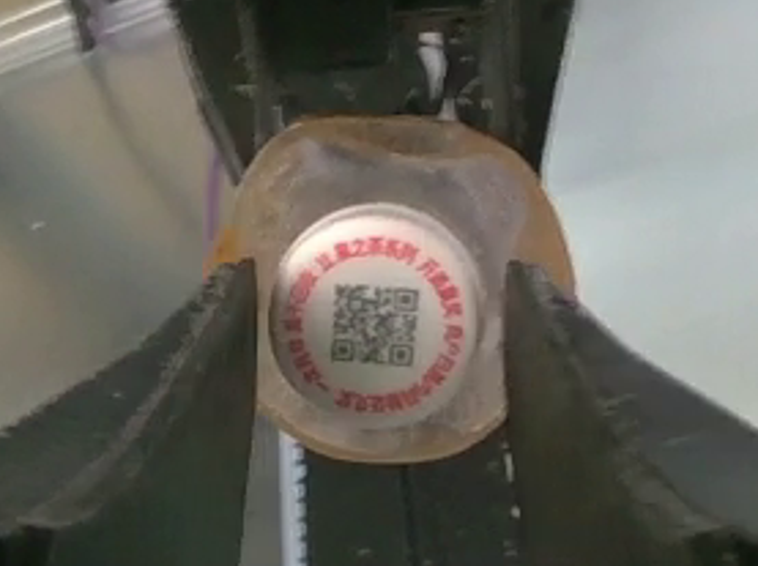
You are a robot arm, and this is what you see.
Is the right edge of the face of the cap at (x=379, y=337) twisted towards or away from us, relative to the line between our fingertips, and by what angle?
2° towards us
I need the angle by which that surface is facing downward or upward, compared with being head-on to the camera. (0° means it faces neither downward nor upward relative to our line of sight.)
14° downward
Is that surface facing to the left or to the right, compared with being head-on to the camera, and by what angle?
3° to the left
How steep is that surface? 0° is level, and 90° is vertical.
46°
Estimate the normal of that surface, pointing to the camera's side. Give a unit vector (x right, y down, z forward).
(-0.06, 0.19, -0.98)
